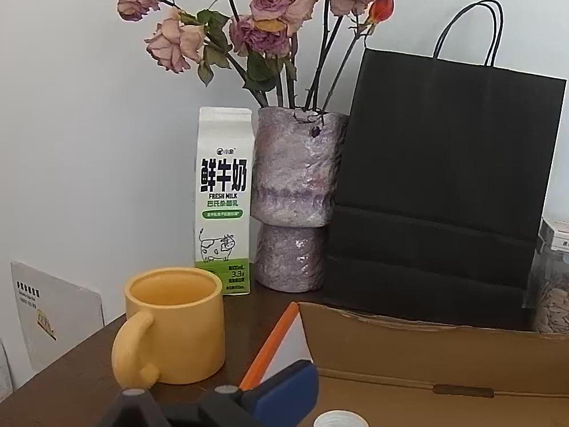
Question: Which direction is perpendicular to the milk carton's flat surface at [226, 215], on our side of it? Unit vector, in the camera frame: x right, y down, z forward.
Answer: [0.25, 0.21, -0.94]

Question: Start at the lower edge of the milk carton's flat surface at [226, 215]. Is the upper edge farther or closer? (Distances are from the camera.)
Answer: Closer

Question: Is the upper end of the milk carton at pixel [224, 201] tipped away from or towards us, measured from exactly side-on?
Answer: Towards

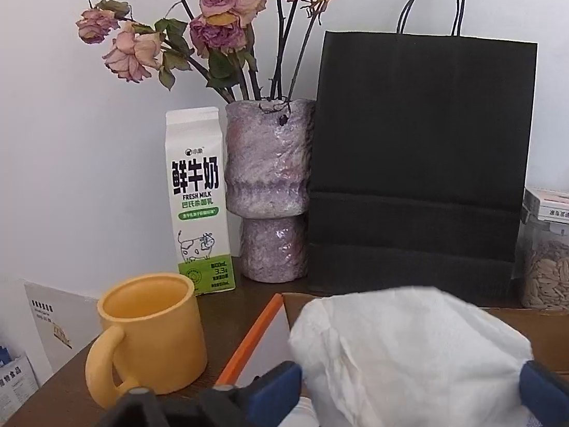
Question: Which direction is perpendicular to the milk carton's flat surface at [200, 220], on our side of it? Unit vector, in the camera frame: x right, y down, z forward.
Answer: [0.26, 0.21, -0.94]

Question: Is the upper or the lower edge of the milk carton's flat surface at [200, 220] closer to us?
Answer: Upper

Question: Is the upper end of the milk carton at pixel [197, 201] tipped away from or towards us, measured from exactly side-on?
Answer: Towards

